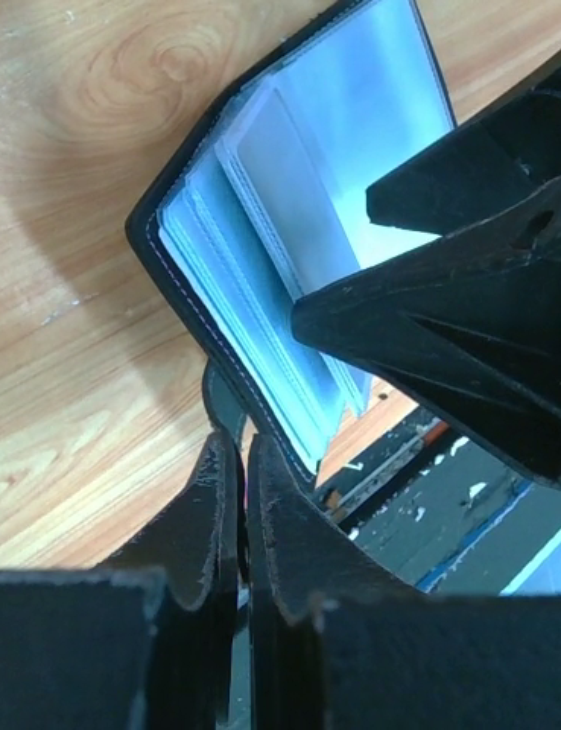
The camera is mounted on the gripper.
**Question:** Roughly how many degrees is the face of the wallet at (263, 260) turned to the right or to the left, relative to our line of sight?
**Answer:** 54 degrees right

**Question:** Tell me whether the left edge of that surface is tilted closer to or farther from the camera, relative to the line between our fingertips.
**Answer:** closer

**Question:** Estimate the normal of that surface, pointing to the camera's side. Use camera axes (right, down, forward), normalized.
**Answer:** (0.82, -0.05, -0.57)

